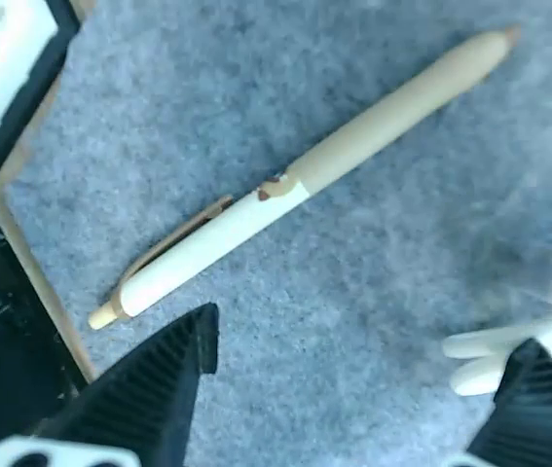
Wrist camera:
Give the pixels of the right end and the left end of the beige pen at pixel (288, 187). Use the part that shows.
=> (520, 31) and (86, 321)
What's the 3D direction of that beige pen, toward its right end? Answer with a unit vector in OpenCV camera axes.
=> [0.83, -0.55, -0.11]
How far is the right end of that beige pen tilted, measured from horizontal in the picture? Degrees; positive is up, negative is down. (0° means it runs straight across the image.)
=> 34
